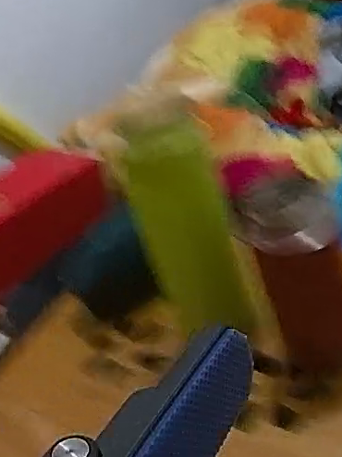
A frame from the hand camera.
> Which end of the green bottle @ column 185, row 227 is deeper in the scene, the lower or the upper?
Lower.
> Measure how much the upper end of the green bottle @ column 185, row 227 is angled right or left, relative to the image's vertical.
20 deg left.
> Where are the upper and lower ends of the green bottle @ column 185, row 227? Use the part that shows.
column 147, row 105 and column 232, row 346
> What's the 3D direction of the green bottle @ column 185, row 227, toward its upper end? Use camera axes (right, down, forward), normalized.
(-0.32, -0.84, -0.43)
